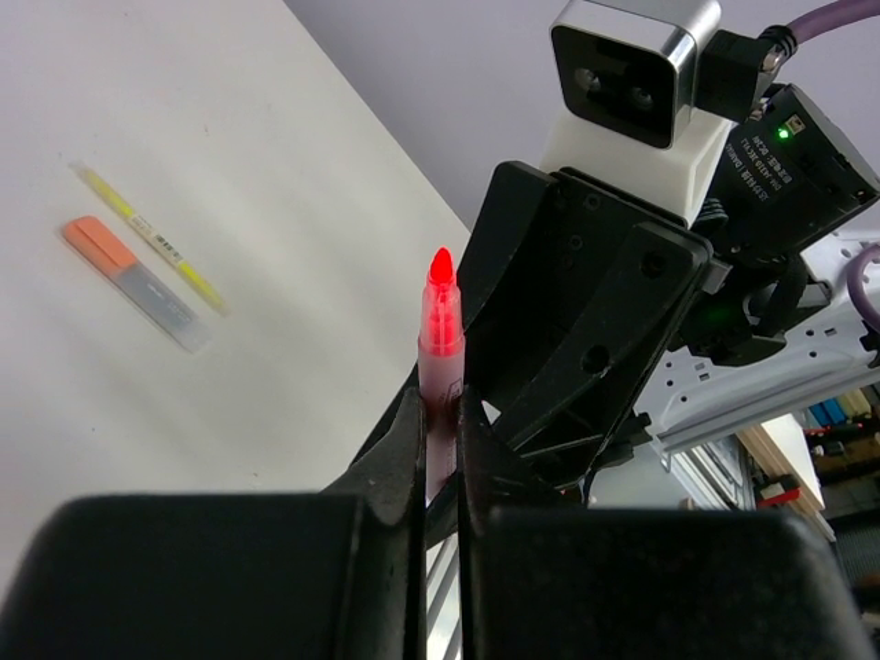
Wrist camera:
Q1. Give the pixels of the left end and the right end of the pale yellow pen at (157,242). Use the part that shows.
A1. (75,161) and (227,311)

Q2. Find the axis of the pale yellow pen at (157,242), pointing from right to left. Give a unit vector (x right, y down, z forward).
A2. (-0.67, -0.72, -0.19)

